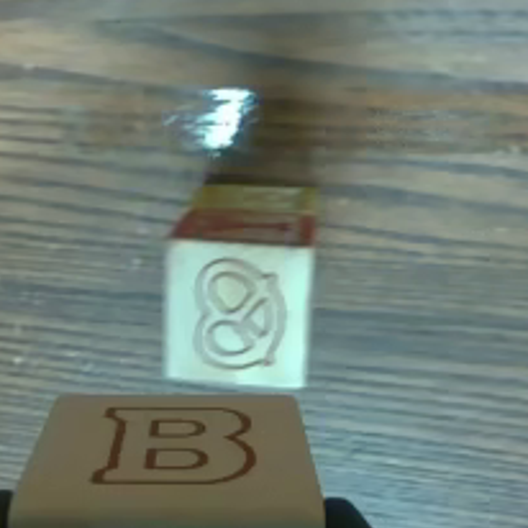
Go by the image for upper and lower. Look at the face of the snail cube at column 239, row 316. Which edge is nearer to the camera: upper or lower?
Upper
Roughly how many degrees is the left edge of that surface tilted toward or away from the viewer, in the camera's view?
Away by 6 degrees
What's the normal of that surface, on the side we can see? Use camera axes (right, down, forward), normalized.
x=-0.07, y=0.28, z=-0.96
